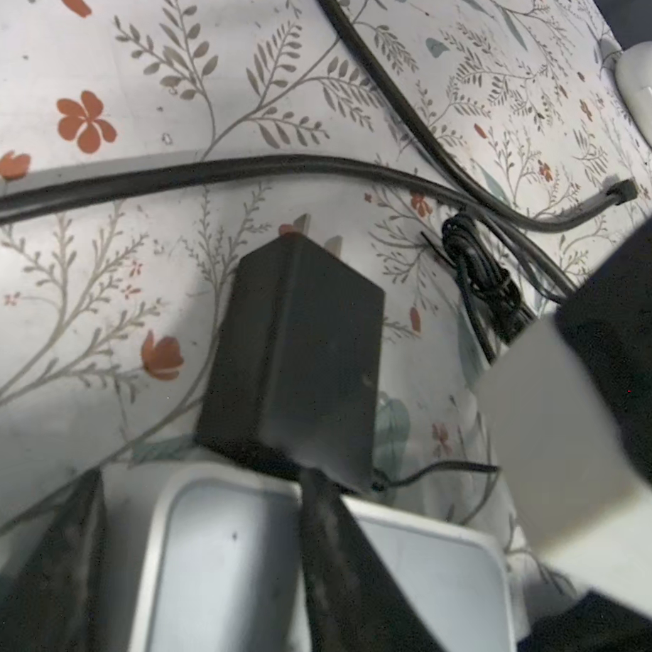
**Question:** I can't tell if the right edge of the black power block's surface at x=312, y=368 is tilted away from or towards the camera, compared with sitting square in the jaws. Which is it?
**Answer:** Away from the camera

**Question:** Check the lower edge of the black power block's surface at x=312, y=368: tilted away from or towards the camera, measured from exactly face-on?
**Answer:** Towards the camera

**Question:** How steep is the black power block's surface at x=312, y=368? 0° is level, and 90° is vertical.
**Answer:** 1 degree

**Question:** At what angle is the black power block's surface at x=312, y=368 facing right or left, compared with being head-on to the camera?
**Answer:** Right by 42 degrees

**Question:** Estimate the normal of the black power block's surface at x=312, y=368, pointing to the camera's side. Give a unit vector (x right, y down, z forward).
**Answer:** [0.68, -0.21, -0.70]

